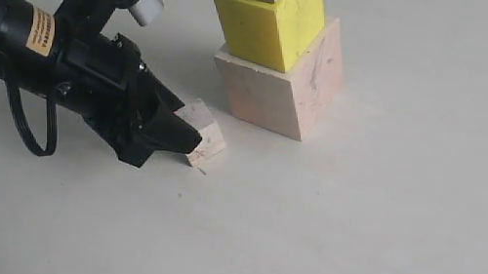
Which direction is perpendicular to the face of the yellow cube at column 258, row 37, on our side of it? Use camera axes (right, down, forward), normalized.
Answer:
(-0.55, 0.72, -0.42)
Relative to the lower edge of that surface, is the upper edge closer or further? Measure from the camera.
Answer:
Closer
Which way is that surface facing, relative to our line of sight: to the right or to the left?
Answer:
Left
